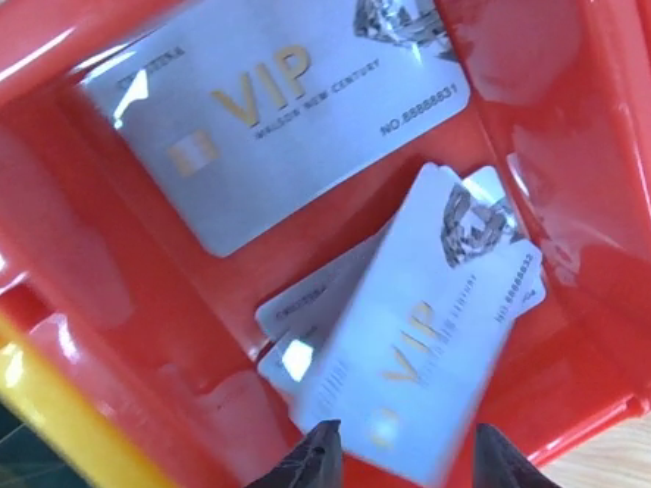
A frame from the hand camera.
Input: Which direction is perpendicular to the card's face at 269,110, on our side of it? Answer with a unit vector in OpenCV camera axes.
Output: [0.18, 0.31, -0.93]
